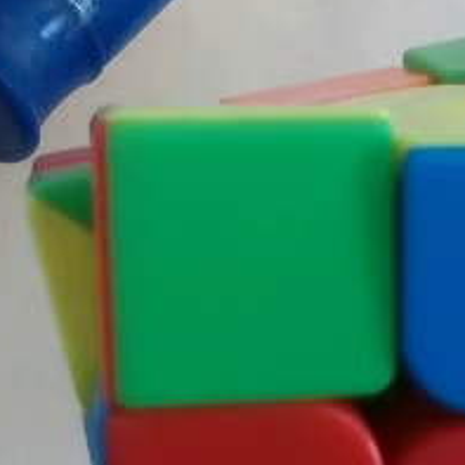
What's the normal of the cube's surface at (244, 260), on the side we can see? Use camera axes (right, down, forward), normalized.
(0.05, 0.21, -0.98)
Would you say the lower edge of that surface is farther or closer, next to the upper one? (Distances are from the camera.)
farther
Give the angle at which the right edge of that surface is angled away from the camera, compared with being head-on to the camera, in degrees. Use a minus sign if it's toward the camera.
3
